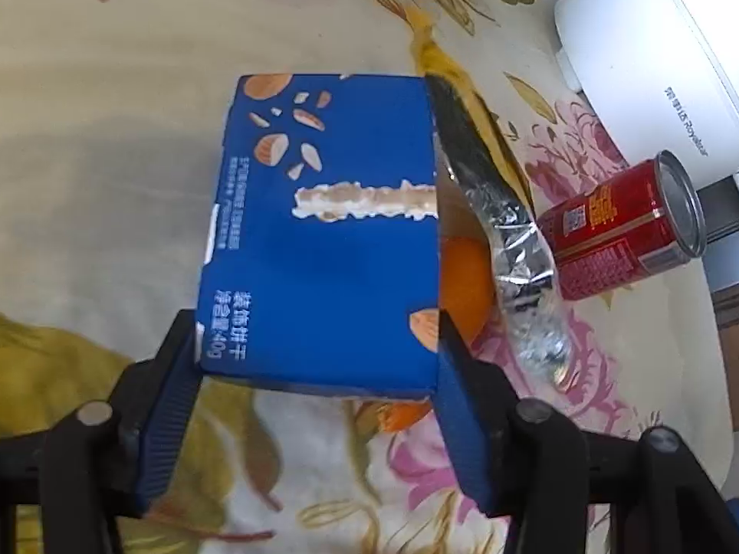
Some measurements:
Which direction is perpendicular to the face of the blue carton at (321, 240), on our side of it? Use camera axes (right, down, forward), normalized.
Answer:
(0.08, -0.26, -0.96)
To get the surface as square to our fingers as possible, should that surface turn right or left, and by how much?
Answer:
Turn it 4° right.
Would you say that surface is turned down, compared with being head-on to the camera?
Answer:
No.
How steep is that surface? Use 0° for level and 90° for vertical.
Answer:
28°.
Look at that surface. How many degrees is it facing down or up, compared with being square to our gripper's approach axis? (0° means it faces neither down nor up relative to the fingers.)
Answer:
39° up.
